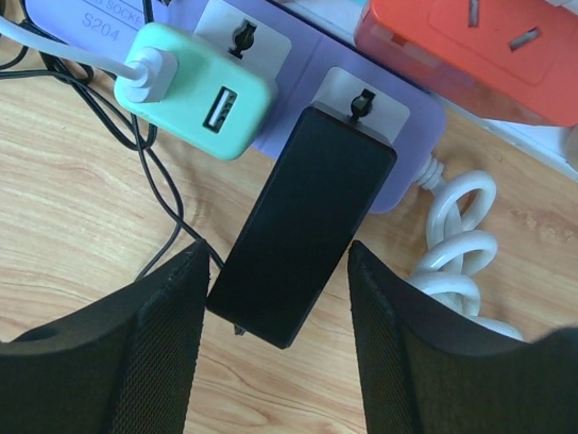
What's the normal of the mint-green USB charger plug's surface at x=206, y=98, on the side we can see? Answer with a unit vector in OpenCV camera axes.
x=-0.04, y=0.31, z=-0.95
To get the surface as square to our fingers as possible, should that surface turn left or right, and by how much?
turn it 1 deg right
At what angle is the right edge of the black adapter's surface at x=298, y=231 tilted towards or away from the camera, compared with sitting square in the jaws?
3 deg towards the camera
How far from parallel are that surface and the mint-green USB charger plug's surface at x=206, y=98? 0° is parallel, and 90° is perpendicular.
4 deg
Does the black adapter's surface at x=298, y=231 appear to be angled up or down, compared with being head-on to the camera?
down
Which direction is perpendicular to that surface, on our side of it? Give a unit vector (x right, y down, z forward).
x=-0.08, y=0.25, z=-0.97
